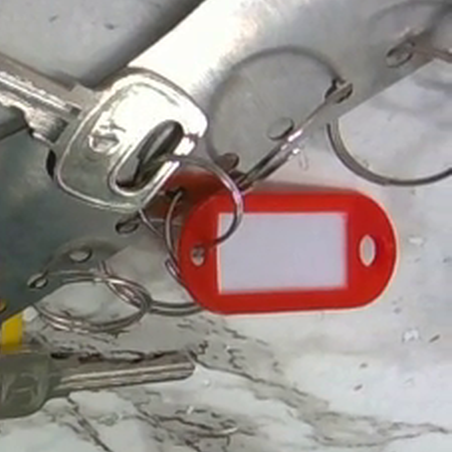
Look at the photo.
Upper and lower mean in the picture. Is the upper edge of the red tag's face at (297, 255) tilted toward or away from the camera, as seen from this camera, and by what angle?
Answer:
Toward by 4 degrees.
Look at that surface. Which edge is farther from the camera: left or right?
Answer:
Right.
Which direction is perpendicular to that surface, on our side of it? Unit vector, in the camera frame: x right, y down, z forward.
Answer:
(0.64, 0.02, -0.77)
